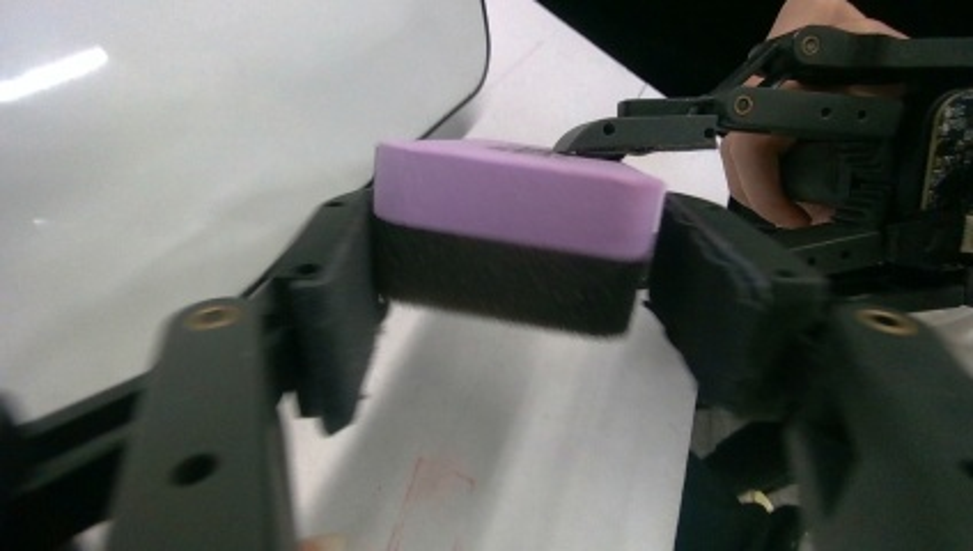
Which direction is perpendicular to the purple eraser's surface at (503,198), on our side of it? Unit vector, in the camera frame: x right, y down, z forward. [-0.22, 0.16, -0.96]
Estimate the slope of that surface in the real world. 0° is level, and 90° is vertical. 58 deg
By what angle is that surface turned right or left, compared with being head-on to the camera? left by 11 deg
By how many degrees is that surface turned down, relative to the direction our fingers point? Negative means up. -8
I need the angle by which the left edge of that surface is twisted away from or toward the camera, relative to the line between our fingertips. away by 13 deg
